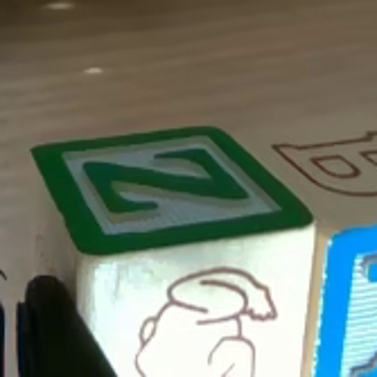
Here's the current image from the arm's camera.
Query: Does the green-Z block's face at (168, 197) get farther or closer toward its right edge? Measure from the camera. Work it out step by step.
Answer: Normal (right, down, forward): [0.11, -0.87, -0.48]
Result: farther
